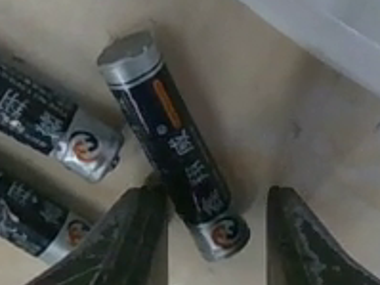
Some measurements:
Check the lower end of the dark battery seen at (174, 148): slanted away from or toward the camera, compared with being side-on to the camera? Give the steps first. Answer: Ends: lower (233, 255); upper (116, 42)
Axis, upper to lower (right, down, forward): [0.42, 0.77, 0.48]
Result: Away from the camera.
